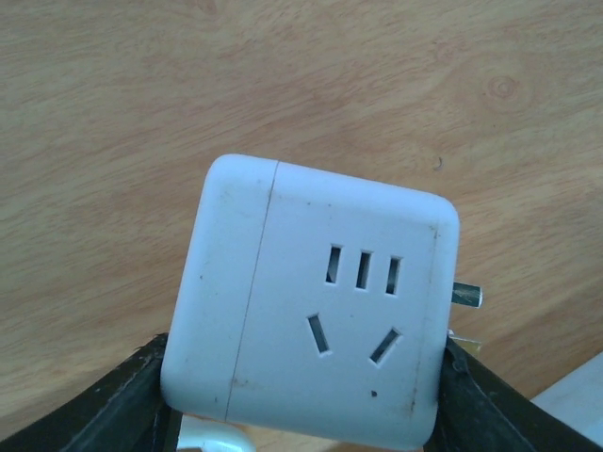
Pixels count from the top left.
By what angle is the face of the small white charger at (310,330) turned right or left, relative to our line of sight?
6 degrees right.
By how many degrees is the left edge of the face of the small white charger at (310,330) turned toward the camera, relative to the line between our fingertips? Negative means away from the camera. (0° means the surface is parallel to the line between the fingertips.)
5
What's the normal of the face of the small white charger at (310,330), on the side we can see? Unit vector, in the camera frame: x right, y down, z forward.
(0.09, -0.13, -0.99)
